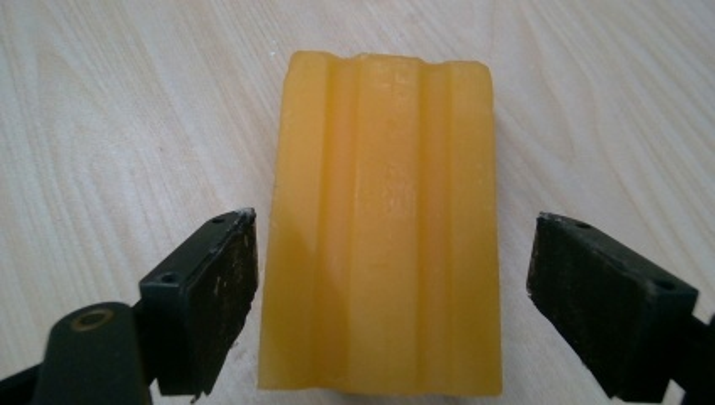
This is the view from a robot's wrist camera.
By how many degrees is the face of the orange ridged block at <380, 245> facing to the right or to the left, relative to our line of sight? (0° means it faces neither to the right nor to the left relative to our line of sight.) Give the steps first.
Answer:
Normal (right, down, forward): x=0.03, y=-0.19, z=-0.98
Result: right by 5°
